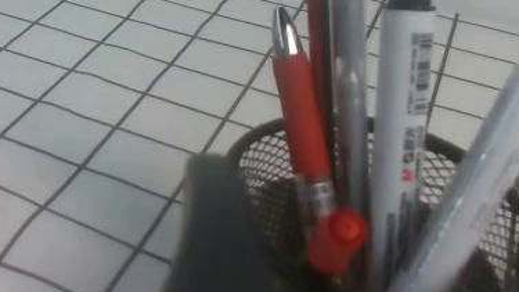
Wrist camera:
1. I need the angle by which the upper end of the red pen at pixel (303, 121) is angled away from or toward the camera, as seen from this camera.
toward by 3 deg
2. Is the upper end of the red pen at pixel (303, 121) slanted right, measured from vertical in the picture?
no
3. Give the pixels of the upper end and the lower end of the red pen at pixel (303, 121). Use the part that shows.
(280, 7) and (327, 239)
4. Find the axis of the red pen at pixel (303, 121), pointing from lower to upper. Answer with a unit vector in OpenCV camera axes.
x=-0.17, y=-0.98, z=-0.07
